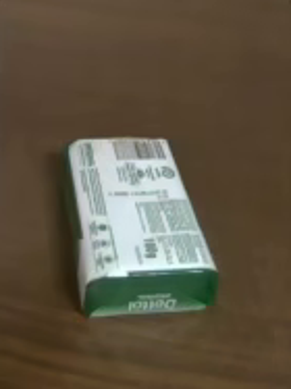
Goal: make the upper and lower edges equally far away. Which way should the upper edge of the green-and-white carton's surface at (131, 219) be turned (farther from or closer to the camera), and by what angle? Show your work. Normal (right, down, forward): (0.10, -0.72, -0.69)
Result: Turn it 44° closer to the camera
